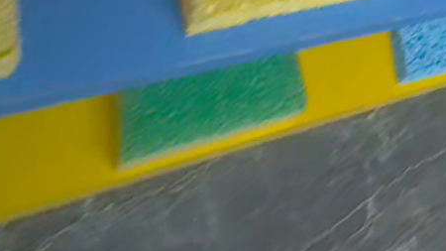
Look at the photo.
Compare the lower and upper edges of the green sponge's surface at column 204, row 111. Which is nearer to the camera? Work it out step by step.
Normal (right, down, forward): [0.17, -0.25, -0.95]
Result: The lower edge.
